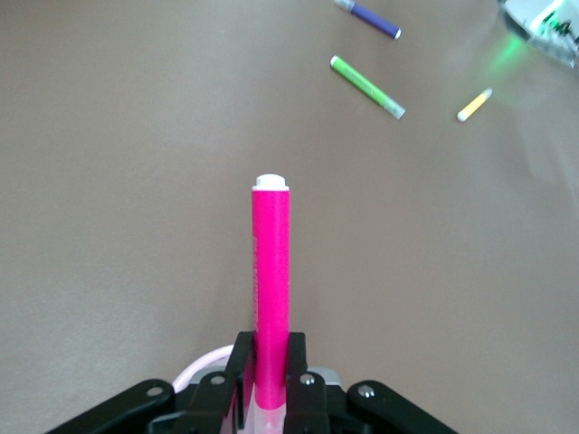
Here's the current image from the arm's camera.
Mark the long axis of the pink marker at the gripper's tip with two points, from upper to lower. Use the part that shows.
(272, 174) and (272, 409)

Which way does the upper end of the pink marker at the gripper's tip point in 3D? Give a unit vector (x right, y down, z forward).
x=0.01, y=-0.98, z=-0.17

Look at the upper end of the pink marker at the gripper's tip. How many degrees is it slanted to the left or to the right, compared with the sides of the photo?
0 degrees

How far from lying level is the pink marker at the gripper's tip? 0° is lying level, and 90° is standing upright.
39 degrees

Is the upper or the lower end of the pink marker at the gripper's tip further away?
lower

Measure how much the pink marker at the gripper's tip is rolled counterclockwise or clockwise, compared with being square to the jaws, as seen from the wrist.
CW by 2 degrees

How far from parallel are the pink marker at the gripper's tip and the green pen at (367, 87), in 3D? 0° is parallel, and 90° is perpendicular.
53 degrees

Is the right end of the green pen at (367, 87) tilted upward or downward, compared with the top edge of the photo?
down

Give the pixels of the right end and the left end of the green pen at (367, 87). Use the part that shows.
(402, 115) and (331, 59)

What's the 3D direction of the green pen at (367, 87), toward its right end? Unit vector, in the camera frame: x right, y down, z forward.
x=0.79, y=0.61, z=0.01

